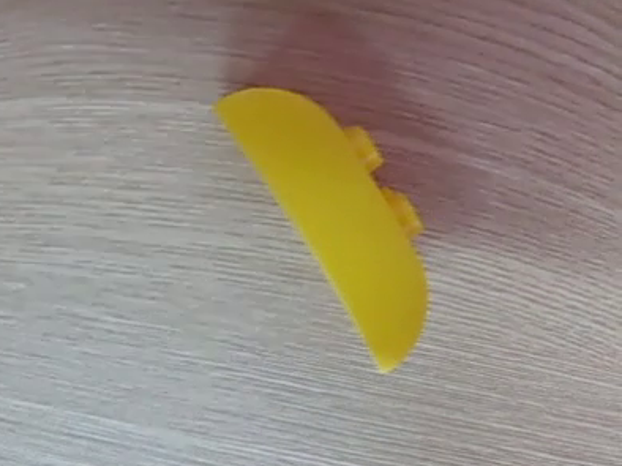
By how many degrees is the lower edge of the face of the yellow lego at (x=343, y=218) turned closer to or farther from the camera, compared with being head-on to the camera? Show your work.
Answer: Normal (right, down, forward): x=0.06, y=0.13, z=-0.99
Result: 6° farther
